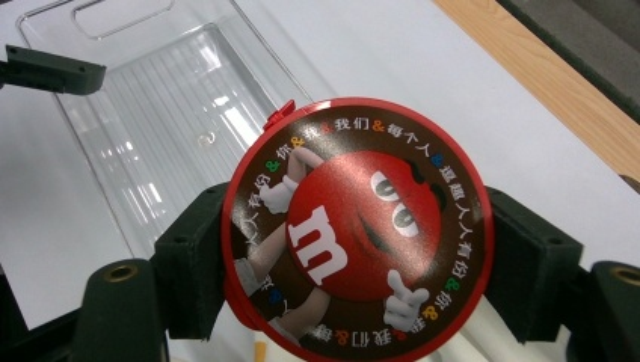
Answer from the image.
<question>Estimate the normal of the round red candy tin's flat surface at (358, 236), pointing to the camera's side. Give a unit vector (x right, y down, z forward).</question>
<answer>[-0.01, -0.08, -1.00]</answer>
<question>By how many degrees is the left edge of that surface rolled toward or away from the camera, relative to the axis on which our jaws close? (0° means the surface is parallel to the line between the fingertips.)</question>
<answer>away by 1 deg</answer>
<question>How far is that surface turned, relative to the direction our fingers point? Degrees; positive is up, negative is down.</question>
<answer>22</answer>
